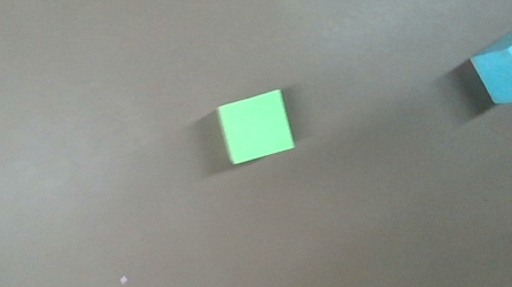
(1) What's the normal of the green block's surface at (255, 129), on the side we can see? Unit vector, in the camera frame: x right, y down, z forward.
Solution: (0.15, 0.02, -0.99)
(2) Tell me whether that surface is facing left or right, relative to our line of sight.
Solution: Right
